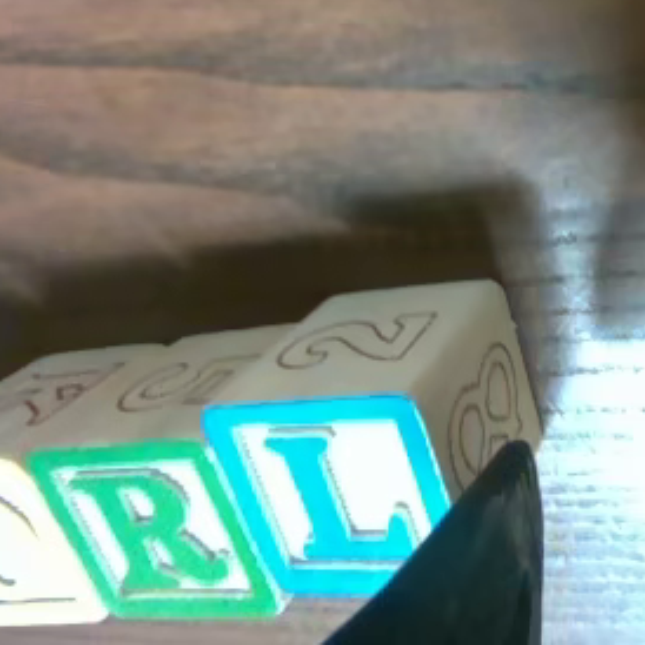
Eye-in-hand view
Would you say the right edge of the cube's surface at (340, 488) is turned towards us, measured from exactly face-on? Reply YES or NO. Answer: YES
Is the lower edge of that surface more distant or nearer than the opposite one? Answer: More distant
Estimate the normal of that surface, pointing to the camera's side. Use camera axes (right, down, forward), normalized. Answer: (-0.49, 0.42, -0.77)
